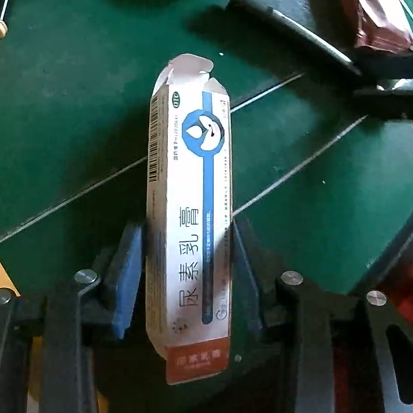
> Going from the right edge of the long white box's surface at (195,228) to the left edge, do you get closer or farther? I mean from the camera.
closer
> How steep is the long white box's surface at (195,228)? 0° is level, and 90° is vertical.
15 deg
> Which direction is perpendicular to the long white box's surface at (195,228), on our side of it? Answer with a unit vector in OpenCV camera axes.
(0.49, -0.02, -0.87)
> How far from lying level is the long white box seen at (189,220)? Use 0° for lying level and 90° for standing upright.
0 deg
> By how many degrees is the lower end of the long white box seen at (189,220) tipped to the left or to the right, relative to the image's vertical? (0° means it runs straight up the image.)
left by 1 deg
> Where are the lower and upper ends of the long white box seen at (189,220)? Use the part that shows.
(187,384) and (191,53)
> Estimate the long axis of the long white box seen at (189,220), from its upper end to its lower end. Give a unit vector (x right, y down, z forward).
(0.00, 1.00, -0.02)
